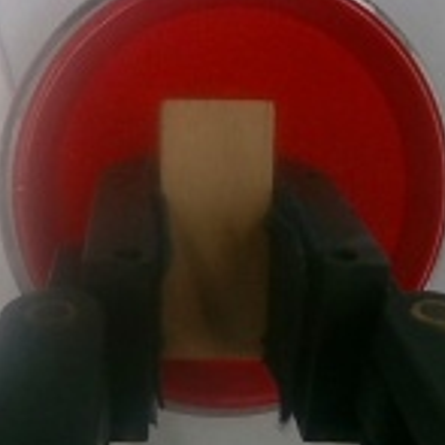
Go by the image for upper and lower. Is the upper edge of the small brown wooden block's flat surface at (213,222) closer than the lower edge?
Yes.
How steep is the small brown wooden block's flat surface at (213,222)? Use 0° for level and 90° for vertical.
5°.
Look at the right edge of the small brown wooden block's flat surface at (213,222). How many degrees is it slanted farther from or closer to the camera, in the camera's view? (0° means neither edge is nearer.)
6° farther.
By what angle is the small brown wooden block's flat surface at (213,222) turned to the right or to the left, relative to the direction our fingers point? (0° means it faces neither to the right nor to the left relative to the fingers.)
1° right.
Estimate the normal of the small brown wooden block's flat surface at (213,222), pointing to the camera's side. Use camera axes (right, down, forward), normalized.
x=0.13, y=0.16, z=-0.98
